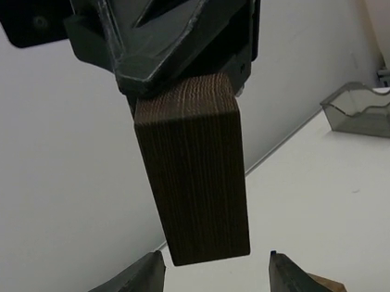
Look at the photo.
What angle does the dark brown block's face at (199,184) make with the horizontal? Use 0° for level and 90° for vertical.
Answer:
83 deg
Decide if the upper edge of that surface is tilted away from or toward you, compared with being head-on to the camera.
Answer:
toward me
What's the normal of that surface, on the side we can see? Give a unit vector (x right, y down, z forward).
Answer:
[0.00, 0.46, -0.89]
